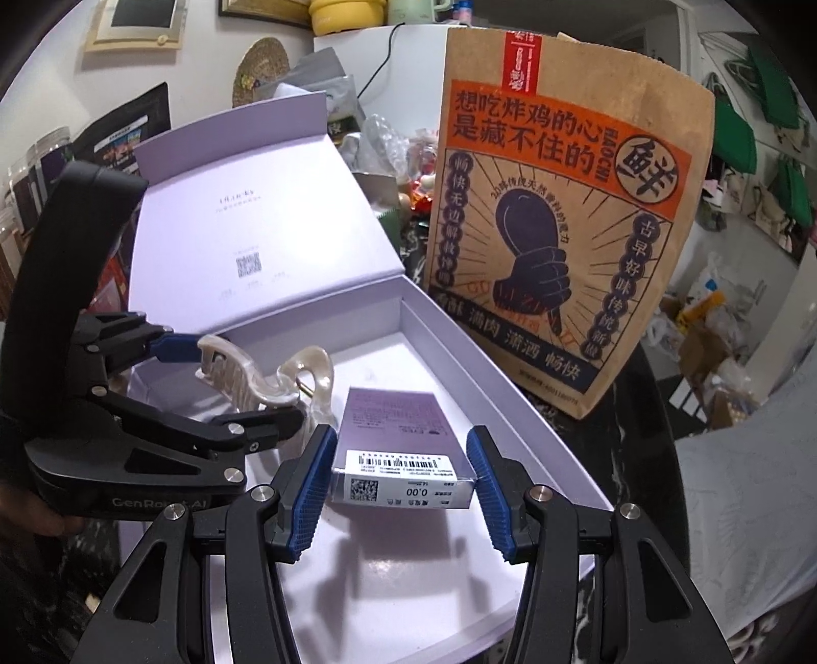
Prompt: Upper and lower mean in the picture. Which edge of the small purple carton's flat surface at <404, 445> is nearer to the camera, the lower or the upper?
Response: Lower

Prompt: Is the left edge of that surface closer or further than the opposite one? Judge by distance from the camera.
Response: Closer

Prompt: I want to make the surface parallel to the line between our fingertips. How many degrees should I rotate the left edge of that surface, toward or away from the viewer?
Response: Turn it 7° away from the viewer

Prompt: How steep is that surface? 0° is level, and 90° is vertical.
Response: 34°

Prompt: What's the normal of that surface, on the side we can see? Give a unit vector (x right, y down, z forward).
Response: (0.12, -0.98, -0.14)

